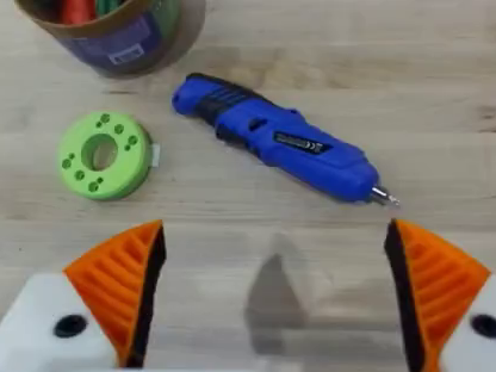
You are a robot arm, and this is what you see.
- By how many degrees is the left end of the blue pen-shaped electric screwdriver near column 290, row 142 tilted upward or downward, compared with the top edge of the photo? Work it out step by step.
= Ends: left column 180, row 81; right column 398, row 202
Result: Upward by 29 degrees
